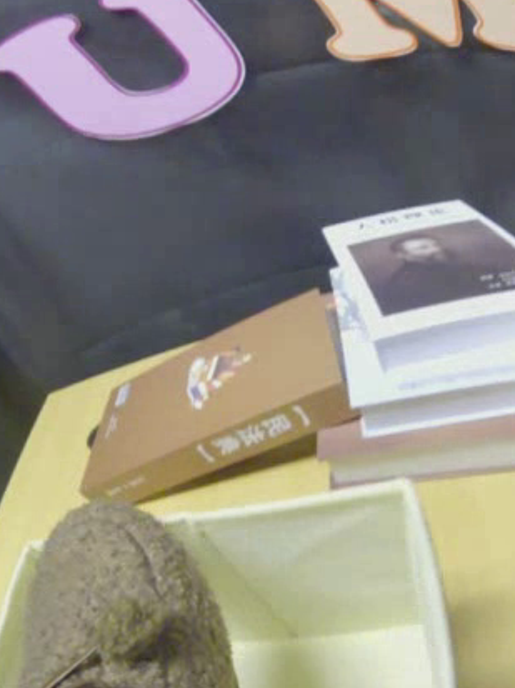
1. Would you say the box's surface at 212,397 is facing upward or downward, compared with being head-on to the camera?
up
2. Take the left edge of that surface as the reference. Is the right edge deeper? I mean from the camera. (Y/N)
N
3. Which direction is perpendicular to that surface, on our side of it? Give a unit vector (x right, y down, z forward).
[-0.53, -0.72, -0.46]
